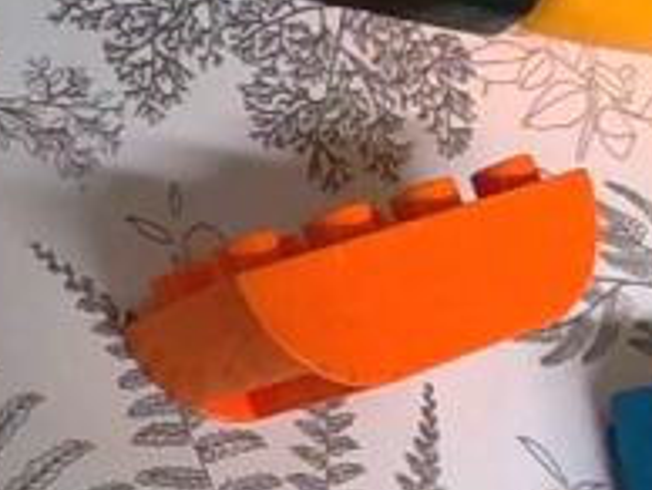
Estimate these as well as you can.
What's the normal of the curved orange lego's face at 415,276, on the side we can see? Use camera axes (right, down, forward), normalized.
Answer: [0.57, -0.27, -0.78]
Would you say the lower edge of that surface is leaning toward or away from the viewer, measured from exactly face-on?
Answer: toward
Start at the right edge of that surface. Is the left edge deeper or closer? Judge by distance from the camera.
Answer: closer
